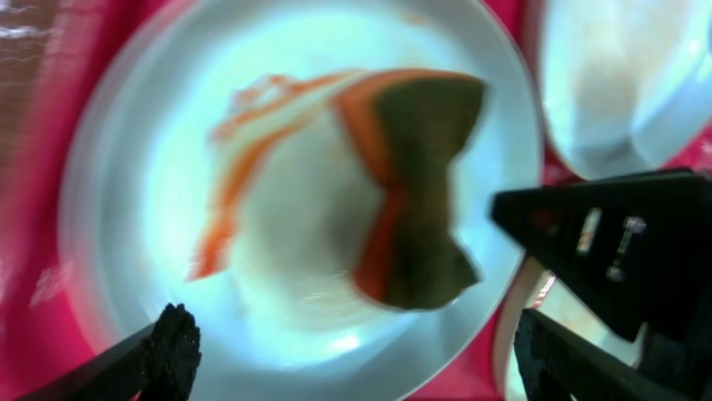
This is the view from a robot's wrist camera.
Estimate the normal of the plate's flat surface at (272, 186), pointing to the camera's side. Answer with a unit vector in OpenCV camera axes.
(0.43, 0.27, -0.86)

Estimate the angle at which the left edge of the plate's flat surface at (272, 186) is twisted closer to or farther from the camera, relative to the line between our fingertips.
Closer by 25°

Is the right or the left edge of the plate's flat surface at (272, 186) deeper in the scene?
Right

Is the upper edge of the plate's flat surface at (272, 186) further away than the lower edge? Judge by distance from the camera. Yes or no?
No

